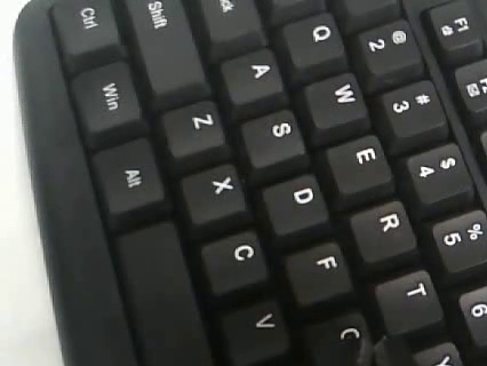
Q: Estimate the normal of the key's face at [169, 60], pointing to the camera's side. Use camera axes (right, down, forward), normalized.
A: [-0.21, -0.32, -0.92]
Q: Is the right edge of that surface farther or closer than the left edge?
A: Closer.
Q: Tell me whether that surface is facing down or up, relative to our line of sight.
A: Up.
